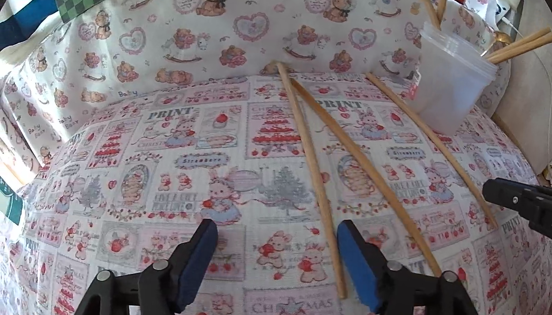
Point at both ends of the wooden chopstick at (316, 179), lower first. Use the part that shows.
(344, 298) and (280, 61)
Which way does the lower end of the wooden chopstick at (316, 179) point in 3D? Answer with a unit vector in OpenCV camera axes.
[0.12, 0.77, -0.63]
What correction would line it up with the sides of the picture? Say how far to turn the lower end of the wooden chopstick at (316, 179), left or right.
Turn it left by 15 degrees
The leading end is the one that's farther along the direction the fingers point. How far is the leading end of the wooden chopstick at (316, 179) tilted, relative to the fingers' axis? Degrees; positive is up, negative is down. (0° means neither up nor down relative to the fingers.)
38
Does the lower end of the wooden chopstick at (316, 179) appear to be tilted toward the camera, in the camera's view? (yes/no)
Yes
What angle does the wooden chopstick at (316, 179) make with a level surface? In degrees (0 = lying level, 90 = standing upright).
1 degree
